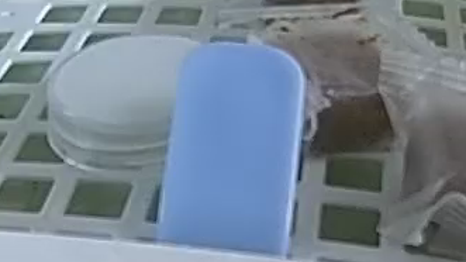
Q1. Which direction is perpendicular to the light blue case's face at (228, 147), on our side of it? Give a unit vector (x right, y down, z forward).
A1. [0.03, -0.44, -0.90]

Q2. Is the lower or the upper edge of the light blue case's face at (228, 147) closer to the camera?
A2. lower

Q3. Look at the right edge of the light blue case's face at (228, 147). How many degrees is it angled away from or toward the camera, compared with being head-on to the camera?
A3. 2 deg away

